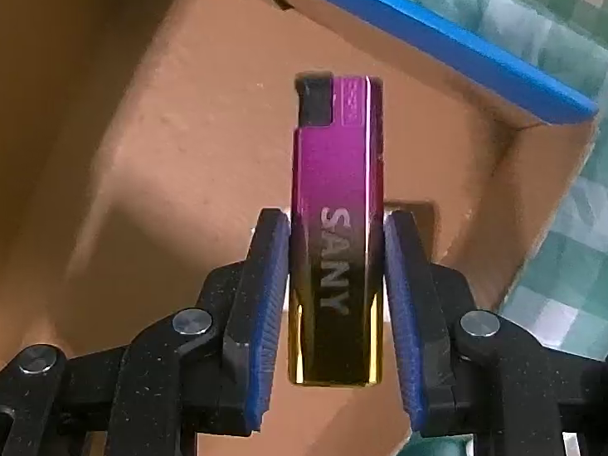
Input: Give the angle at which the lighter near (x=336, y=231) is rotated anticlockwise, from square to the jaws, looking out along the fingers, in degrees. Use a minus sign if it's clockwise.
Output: 0
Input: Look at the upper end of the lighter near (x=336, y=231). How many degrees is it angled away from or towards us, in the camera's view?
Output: Towards by 5 deg.
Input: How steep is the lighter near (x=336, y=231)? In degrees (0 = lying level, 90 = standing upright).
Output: 4 deg.
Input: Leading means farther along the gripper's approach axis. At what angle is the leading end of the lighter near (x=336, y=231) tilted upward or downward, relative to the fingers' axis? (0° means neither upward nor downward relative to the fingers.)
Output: Up by 65 deg.
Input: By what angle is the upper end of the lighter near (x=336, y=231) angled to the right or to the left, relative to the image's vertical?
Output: 0 deg.
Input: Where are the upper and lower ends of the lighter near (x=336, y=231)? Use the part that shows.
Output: (x=335, y=73) and (x=337, y=387)
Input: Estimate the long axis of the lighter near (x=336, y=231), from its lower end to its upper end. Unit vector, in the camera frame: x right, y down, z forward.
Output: (0.00, -1.00, -0.07)
